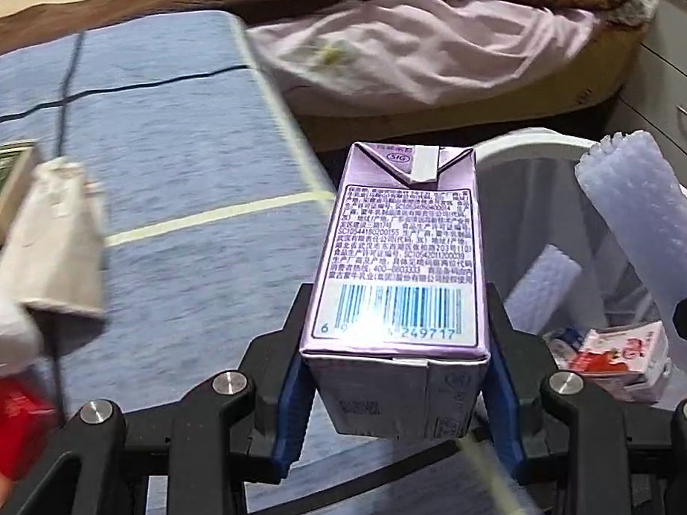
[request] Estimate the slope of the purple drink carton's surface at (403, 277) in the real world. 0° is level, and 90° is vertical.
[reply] 10 degrees.
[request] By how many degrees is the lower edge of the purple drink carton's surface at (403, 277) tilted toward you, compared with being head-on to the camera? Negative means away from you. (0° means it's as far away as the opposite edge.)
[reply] 31
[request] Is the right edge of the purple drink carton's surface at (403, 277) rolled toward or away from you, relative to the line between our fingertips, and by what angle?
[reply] 1 degree toward me.
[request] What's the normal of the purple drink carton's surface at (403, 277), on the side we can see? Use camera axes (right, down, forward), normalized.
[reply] x=-0.11, y=-0.55, z=-0.83
